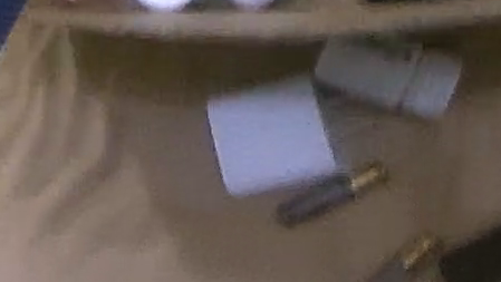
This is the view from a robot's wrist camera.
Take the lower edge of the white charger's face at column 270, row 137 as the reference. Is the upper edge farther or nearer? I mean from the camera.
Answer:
farther
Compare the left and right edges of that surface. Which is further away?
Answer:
the left edge
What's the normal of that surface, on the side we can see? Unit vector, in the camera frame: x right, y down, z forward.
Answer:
[-0.43, -0.13, -0.89]
